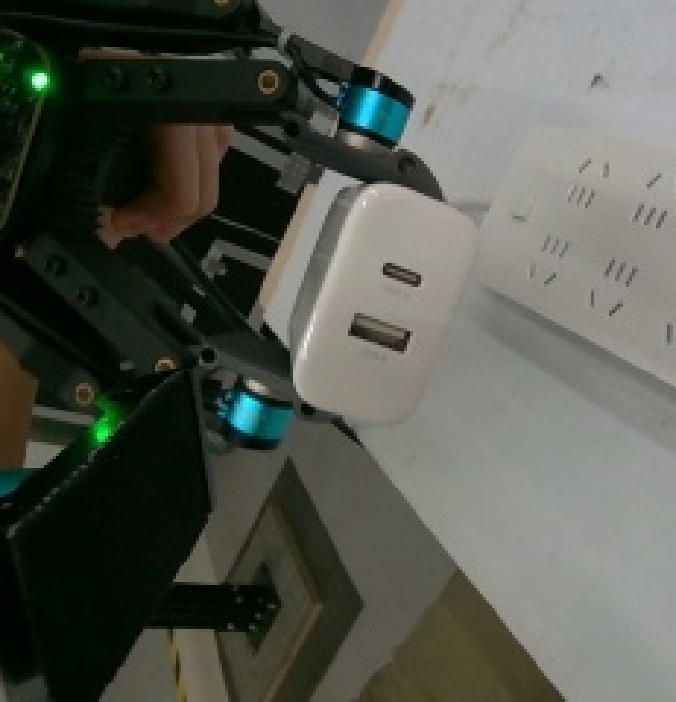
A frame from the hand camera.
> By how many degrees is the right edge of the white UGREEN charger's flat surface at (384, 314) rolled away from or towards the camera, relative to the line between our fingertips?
9 deg away from the camera
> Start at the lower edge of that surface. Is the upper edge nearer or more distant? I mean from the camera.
nearer
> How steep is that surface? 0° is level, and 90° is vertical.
67 deg
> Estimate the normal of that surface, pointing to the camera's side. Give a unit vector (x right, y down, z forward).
(0.01, 0.21, -0.98)
